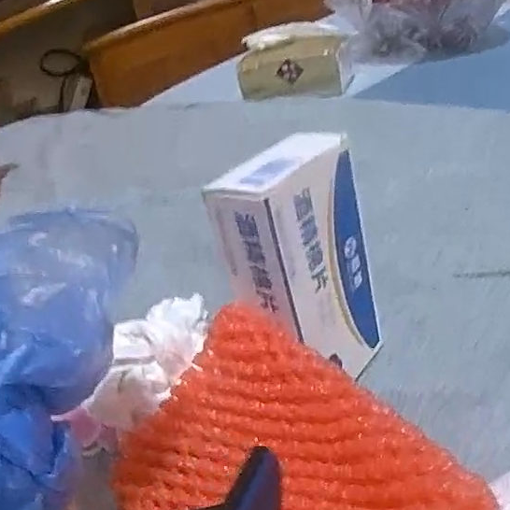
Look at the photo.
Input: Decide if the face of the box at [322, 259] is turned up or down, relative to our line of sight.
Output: Down
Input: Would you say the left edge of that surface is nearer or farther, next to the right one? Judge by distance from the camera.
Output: Nearer
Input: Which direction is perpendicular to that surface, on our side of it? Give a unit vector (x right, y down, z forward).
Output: x=0.72, y=0.14, z=-0.68
